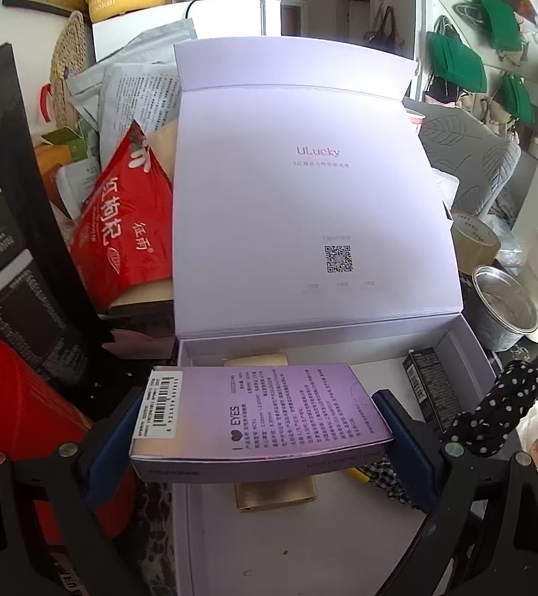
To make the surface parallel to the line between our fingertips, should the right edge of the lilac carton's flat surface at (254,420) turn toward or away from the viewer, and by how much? Turn it 3° toward the viewer.
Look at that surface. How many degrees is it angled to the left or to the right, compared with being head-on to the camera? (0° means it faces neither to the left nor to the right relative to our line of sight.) 4° to the right.
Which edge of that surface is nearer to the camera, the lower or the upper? The lower edge.
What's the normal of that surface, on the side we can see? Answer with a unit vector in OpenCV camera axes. x=0.07, y=-0.92, z=-0.39
